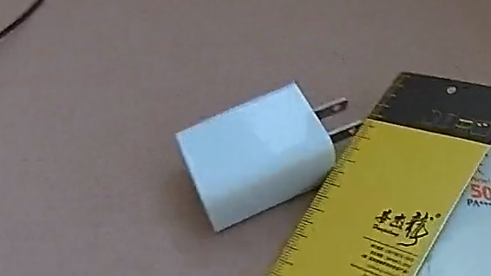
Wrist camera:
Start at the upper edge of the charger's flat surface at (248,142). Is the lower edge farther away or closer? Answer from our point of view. Closer
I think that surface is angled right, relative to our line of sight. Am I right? No
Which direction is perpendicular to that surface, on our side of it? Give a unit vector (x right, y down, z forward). (-0.15, -0.60, -0.79)
